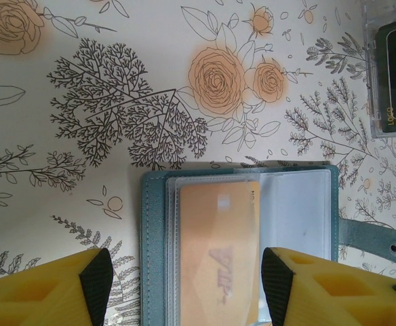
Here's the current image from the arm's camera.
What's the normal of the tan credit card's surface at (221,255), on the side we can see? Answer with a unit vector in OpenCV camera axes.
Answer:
[0.51, 0.02, -0.86]
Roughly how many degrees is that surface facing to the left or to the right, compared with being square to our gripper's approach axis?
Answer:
To the right by 30 degrees.
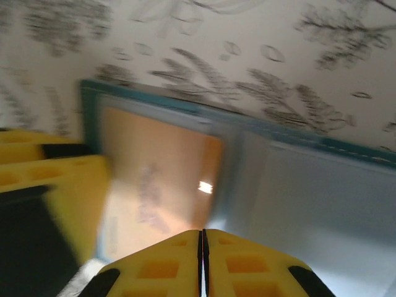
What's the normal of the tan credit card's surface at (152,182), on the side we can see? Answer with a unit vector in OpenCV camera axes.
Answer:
[-0.38, 0.28, -0.88]
